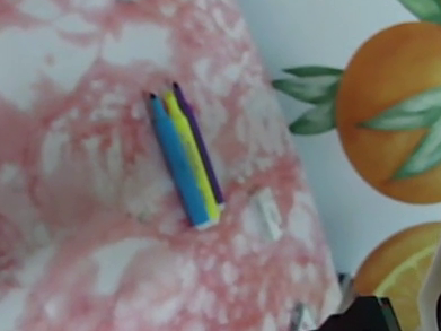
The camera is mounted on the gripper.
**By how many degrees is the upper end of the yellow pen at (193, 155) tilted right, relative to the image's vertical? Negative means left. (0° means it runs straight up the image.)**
-21

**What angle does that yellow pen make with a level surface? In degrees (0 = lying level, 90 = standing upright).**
2°

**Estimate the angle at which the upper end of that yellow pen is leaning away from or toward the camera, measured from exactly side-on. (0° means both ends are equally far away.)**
2° toward

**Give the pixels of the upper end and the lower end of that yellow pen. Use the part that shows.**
(168, 91) and (217, 220)

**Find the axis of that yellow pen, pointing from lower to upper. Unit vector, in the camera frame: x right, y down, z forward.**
(-0.36, -0.93, -0.08)

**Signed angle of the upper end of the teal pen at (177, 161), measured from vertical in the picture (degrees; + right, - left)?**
-21

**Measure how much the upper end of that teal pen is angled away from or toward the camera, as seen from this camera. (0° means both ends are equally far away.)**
4° toward

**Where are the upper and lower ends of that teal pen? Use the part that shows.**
(150, 94) and (202, 228)

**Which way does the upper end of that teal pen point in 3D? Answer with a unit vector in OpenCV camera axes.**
(-0.35, -0.93, -0.11)

